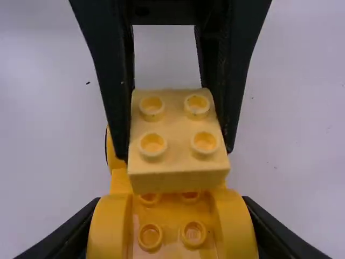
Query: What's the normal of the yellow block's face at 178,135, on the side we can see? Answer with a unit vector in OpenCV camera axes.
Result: [0.00, -0.55, -0.83]
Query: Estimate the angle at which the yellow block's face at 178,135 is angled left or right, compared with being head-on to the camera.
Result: Right by 2°
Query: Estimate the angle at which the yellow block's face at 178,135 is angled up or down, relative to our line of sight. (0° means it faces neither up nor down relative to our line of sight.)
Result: Up by 32°
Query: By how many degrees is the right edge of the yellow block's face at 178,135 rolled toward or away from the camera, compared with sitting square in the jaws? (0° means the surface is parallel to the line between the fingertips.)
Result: Away by 1°
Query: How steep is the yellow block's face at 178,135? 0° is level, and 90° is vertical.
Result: 6°
